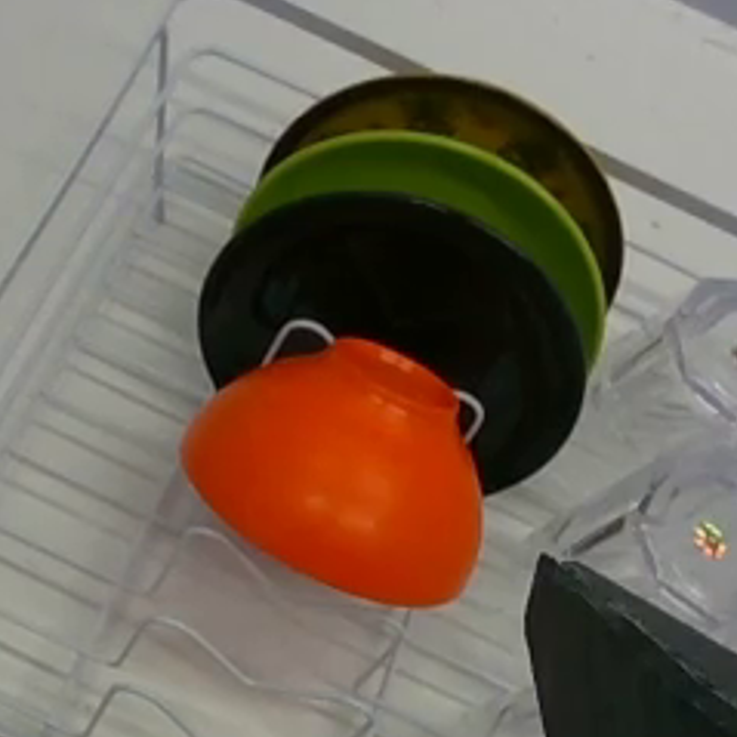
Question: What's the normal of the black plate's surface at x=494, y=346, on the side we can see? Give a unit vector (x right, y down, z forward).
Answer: [-0.25, 0.59, -0.77]

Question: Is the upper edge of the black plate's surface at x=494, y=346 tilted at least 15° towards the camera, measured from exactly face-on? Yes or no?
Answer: yes

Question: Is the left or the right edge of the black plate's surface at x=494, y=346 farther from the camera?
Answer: left

